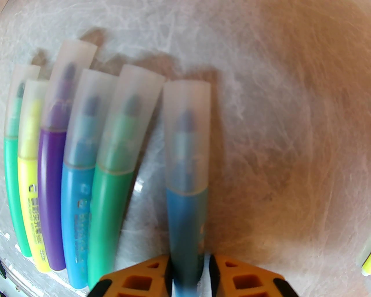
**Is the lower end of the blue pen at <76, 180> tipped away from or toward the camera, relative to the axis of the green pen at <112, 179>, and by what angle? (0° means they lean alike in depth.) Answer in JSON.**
{"direction": "away", "degrees": 1}

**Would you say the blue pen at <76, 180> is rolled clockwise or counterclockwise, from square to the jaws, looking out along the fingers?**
Clockwise

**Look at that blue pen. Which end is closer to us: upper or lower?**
Upper

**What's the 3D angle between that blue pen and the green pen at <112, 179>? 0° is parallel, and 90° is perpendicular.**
1 degree

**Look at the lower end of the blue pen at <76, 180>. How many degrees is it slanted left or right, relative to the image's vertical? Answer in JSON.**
{"direction": "left", "degrees": 5}

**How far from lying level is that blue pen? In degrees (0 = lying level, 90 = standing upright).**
3 degrees

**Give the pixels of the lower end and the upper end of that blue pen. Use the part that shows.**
<79, 288> and <99, 71>

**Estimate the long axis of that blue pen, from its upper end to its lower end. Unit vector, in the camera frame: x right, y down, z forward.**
[-0.32, 0.93, 0.20]

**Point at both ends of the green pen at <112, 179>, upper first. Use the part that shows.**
<145, 68> and <99, 290>

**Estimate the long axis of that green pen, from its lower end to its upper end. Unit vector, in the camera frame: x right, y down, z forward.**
[0.32, -0.93, -0.18]

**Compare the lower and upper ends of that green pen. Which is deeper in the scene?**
Lower

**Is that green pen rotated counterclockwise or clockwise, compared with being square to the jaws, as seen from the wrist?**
Clockwise

